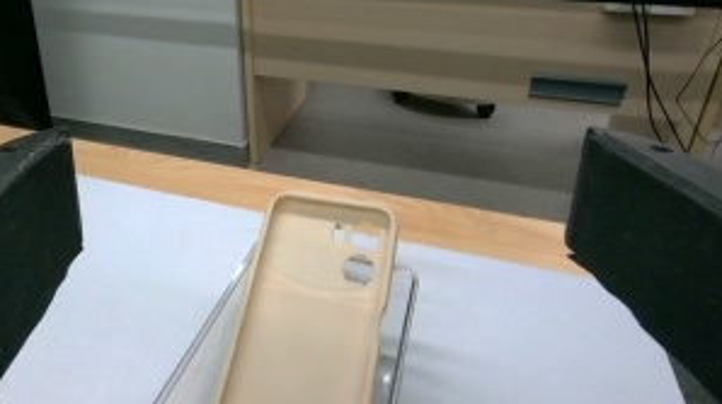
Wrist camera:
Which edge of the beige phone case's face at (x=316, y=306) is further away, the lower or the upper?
the upper edge
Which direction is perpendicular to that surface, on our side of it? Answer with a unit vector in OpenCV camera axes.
x=0.02, y=-0.44, z=-0.90
